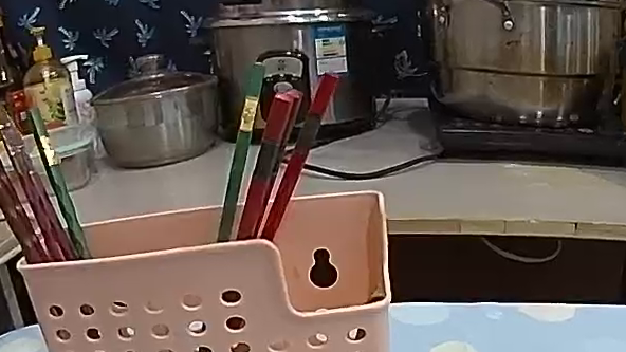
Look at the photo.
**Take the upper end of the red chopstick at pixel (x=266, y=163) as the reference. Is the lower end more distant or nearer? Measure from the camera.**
more distant

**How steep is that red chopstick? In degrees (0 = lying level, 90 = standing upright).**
60 degrees

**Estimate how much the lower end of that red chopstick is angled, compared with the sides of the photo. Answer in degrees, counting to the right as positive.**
-17

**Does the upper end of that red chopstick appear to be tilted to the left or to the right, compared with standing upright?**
right

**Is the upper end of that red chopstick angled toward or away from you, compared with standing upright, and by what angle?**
23 degrees toward

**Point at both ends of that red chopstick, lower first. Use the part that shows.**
(x=244, y=240) and (x=290, y=87)

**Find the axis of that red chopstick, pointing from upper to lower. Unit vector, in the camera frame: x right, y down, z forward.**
x=-0.27, y=0.77, z=0.57

